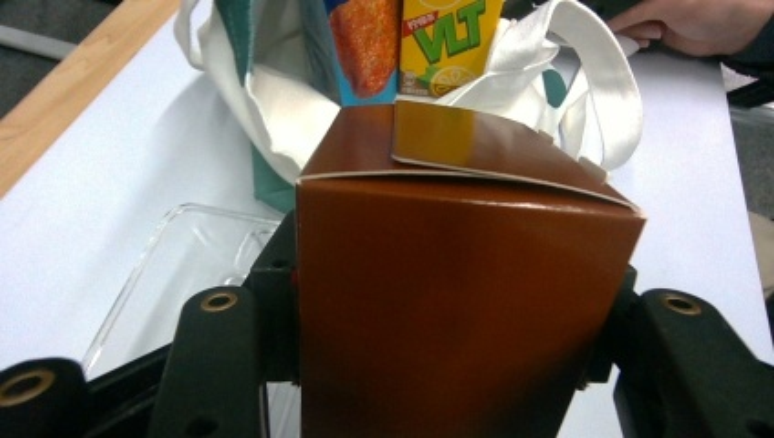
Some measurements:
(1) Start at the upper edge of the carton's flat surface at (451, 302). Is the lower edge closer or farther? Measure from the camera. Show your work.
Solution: Normal (right, down, forward): [-0.01, 0.40, -0.92]
Result: farther
